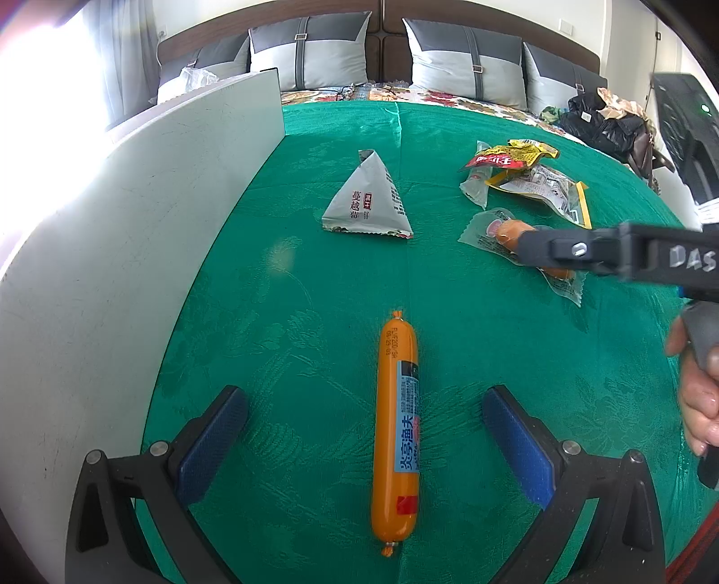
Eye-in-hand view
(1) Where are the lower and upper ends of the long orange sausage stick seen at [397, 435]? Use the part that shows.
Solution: [389, 556] and [398, 311]
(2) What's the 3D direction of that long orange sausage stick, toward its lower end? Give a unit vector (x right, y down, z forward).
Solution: (-0.07, 0.81, -0.59)
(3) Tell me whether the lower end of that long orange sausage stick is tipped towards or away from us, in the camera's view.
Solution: Towards.
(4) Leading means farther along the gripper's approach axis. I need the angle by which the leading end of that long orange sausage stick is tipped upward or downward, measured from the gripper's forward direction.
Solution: 42 degrees up.
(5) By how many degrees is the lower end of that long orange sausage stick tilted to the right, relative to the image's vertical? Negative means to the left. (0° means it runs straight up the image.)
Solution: -2
